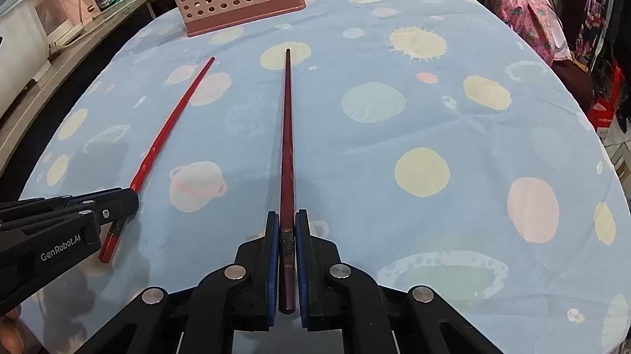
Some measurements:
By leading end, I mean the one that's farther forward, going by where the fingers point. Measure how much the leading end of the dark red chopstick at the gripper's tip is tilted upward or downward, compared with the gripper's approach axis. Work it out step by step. Ends: upper 287,48; lower 288,313
Axis, lower to upper (right, down, forward): [-0.08, -0.74, 0.66]
Fingers: [-0.10, -0.34, 0.94]
Result: 29° up
